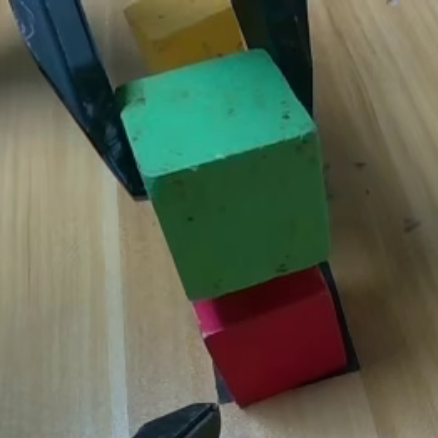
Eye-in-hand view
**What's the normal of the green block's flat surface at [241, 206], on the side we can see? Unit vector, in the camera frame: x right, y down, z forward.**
(0.17, 0.54, -0.82)

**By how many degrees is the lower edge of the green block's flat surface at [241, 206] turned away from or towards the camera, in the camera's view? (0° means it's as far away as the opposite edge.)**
33 degrees away

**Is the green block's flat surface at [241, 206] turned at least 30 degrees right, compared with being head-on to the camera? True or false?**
False

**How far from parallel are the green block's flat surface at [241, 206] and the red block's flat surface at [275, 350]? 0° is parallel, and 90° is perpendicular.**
2 degrees

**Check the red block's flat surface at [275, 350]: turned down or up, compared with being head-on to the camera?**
Down

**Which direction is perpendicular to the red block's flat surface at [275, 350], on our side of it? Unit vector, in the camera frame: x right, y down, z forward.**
(0.20, 0.53, -0.82)

